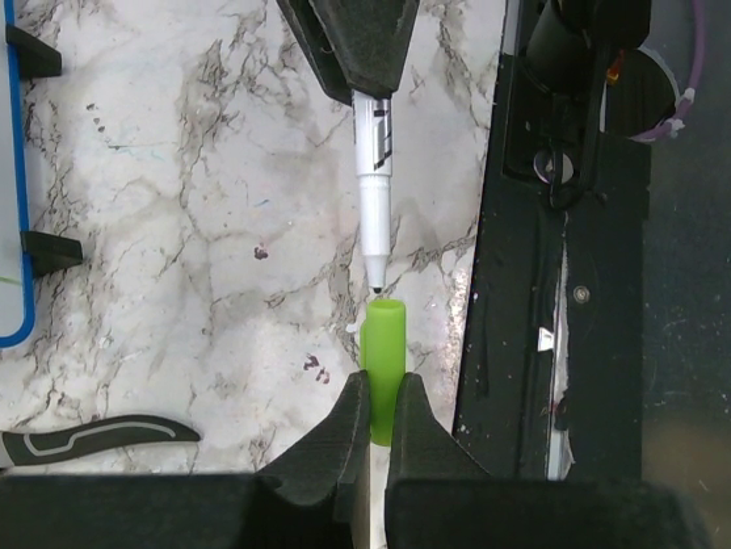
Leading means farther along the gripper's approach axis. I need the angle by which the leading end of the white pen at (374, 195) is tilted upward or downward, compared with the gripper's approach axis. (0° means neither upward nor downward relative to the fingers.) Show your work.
Ends: upper (371, 91); lower (376, 292)
Axis, lower to upper (right, down, forward): x=-0.02, y=-1.00, z=-0.09
Fingers: x=0.06, y=-0.71, z=0.71
Result: 50 degrees up
